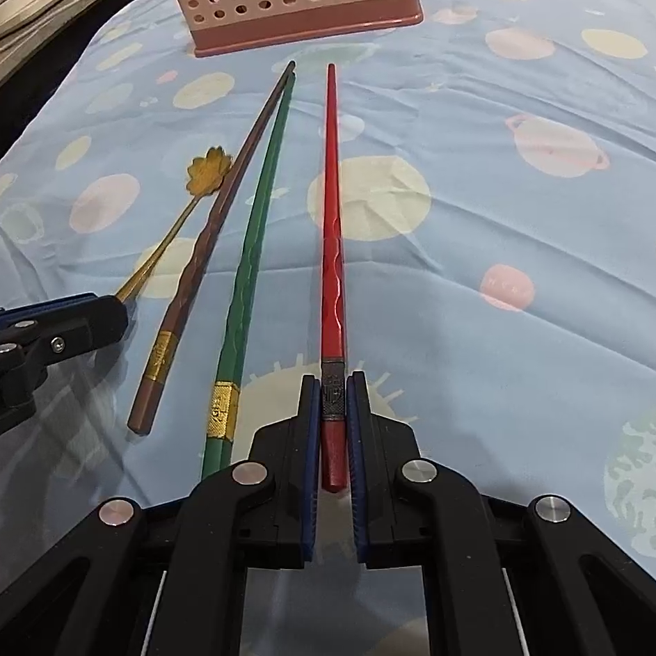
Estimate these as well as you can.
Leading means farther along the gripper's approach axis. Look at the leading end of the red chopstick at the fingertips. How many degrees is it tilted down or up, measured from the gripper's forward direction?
up by 38 degrees

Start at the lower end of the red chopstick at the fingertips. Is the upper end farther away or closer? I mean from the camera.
farther away

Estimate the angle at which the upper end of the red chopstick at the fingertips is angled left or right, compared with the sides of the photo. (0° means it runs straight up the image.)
left by 1 degree

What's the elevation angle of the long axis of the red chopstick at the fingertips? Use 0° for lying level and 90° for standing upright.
3 degrees

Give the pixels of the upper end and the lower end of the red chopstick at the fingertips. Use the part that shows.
column 330, row 64 and column 335, row 492

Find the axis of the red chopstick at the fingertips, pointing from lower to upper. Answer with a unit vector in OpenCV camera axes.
[0.00, -0.86, 0.52]

